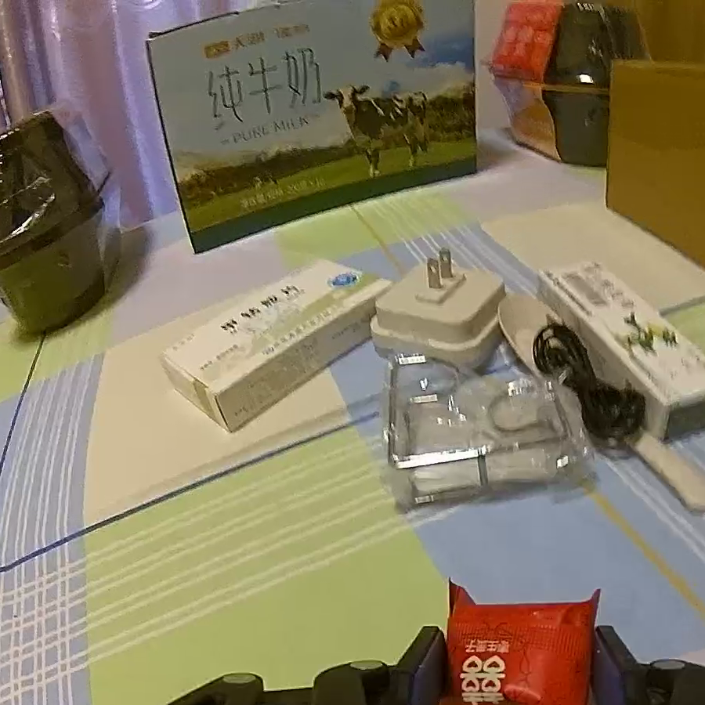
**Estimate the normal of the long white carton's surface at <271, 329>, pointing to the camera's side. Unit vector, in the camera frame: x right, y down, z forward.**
(-0.17, -0.81, -0.56)

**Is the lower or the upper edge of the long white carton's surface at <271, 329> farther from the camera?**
upper

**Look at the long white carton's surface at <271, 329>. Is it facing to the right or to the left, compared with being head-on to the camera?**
left

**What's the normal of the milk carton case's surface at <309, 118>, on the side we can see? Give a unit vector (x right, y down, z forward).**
(0.31, 0.48, -0.82)

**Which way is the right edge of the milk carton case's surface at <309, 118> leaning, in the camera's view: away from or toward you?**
away

